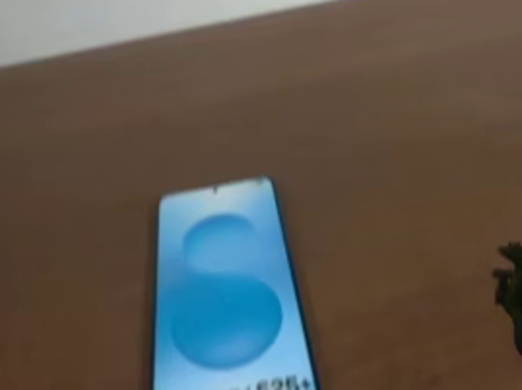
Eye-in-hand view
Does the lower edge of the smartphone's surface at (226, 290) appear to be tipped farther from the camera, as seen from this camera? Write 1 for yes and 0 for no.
0
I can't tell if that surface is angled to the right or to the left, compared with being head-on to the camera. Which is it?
left
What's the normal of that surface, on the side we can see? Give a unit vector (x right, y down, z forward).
x=-0.12, y=-0.75, z=-0.65
